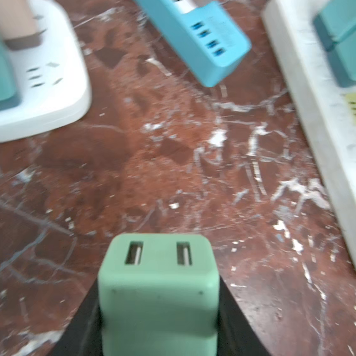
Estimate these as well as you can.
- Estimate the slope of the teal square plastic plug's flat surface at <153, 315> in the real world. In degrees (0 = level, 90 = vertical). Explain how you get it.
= Normal (right, down, forward): (0.05, 0.29, -0.96)
Up: (0.27, -0.18, -0.95)
Result: 30°.
